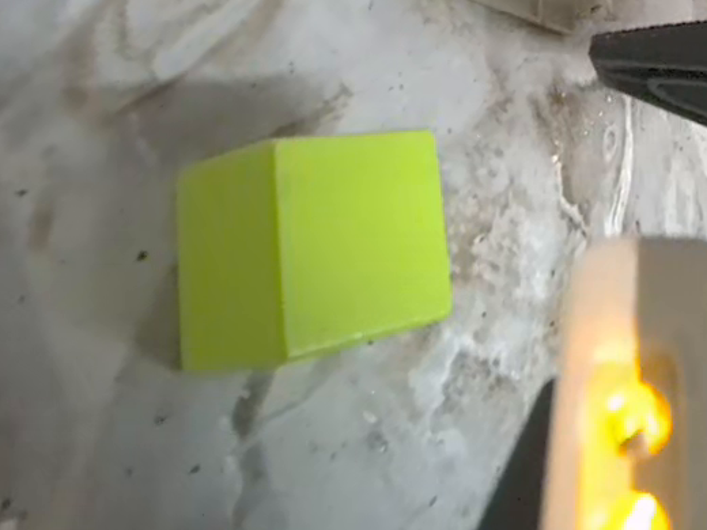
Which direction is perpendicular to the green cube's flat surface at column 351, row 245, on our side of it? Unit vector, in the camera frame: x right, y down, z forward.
x=0.56, y=-0.08, z=-0.82
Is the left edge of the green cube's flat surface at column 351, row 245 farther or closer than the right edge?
Closer.
